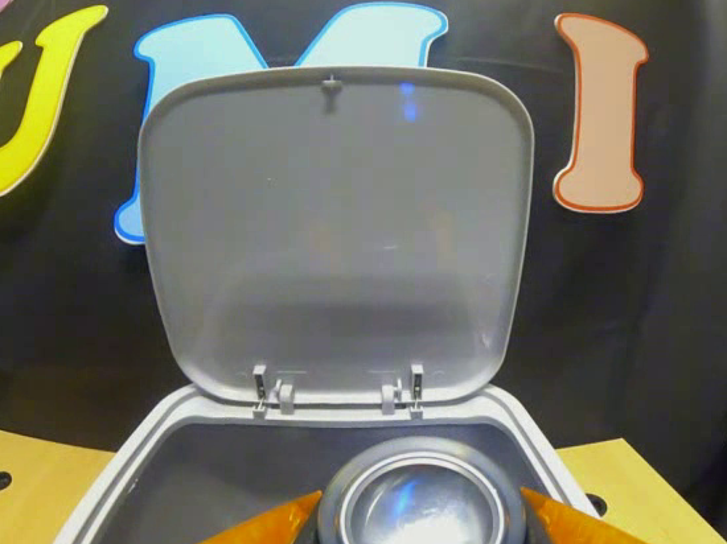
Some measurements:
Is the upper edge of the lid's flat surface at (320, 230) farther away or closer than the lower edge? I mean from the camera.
Closer
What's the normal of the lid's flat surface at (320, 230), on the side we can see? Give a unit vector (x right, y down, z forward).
[-0.04, 0.32, -0.95]
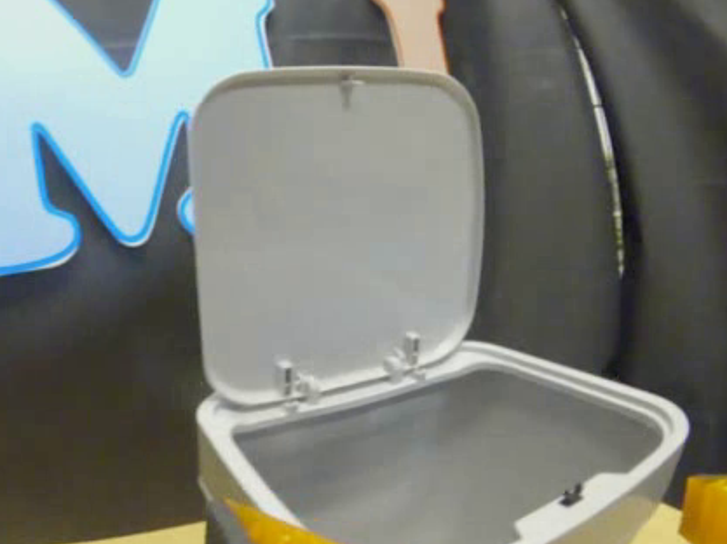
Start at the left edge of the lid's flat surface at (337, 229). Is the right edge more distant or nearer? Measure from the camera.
More distant
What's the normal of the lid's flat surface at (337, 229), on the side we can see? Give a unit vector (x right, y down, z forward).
[0.56, 0.18, -0.81]
